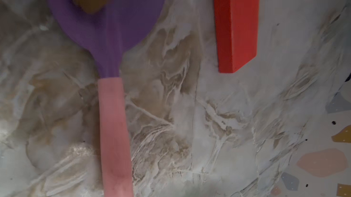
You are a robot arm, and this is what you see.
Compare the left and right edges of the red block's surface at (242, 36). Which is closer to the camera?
The left edge.

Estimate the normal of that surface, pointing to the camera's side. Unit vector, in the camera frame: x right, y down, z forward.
x=0.62, y=0.22, z=-0.76

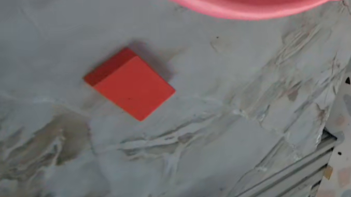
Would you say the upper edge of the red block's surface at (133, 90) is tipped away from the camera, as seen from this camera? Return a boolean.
False

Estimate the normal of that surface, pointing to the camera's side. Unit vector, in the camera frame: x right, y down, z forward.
x=0.51, y=0.53, z=-0.68

